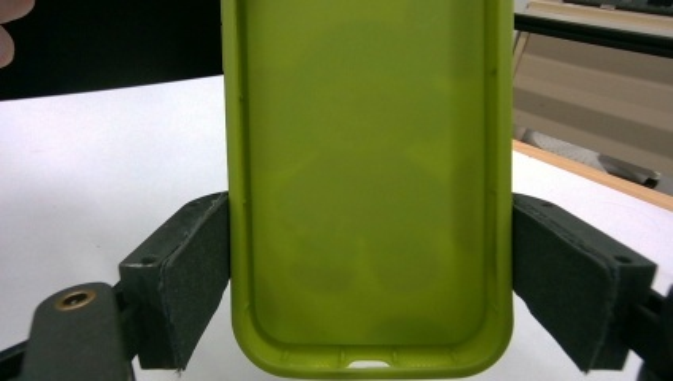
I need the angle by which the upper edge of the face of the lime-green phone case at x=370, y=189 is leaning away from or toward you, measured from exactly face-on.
1° toward.

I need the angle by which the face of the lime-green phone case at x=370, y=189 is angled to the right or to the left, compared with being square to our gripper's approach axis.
2° left.

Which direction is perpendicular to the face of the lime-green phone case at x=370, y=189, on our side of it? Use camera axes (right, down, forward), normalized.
x=-0.02, y=0.02, z=-1.00

